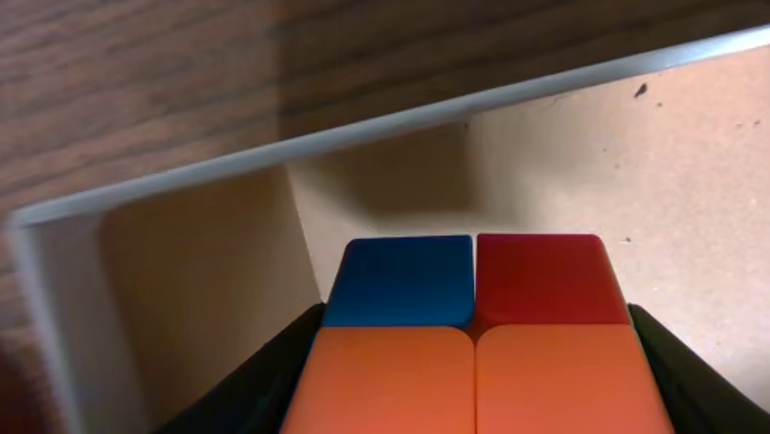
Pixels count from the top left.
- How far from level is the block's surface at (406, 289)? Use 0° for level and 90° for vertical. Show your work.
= Normal (right, down, forward): x=-0.10, y=-0.79, z=-0.60
Up: x=-0.12, y=0.19, z=-0.98
Result: 63°
